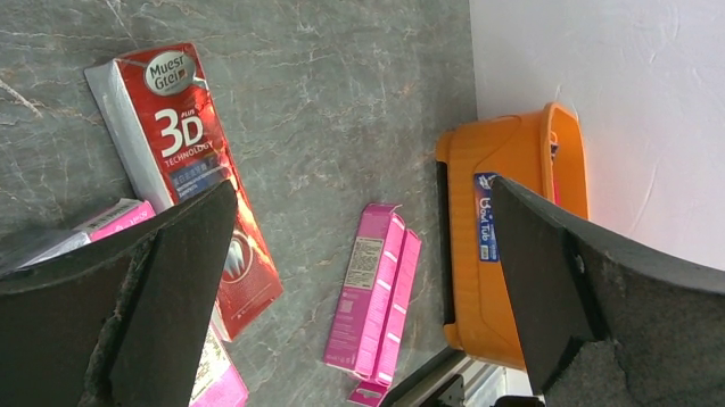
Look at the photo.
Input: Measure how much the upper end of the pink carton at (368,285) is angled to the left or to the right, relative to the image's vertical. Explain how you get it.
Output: Ends: upper (386,203); lower (347,375)
Result: To the right by 13 degrees
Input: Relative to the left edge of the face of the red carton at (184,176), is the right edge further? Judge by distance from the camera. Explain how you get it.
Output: Normal (right, down, forward): (0.82, -0.04, -0.57)
Result: Yes
